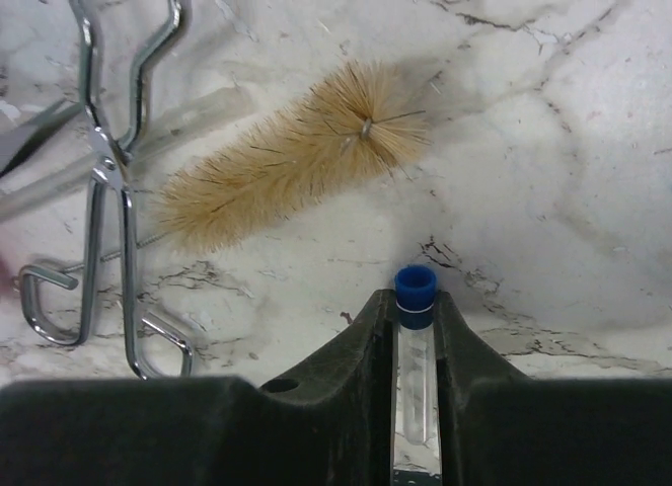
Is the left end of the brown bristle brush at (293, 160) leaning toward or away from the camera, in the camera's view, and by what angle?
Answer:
37 degrees away
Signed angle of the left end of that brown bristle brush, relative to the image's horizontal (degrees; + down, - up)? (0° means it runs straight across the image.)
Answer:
30
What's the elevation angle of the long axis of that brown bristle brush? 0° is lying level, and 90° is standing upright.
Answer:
0 degrees
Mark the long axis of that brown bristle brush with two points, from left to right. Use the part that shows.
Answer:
(165, 235) and (412, 92)
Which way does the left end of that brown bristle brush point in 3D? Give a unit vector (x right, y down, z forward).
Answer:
[-0.75, 0.35, 0.56]
